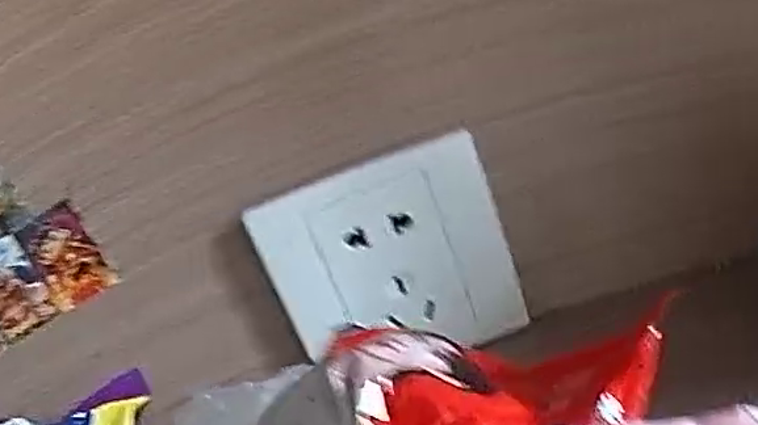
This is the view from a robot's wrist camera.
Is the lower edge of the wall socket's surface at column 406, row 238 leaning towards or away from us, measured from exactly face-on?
Away from us
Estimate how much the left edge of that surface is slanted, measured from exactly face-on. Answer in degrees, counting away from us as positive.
-7
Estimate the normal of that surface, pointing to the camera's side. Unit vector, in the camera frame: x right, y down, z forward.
[0.09, 0.22, -0.97]
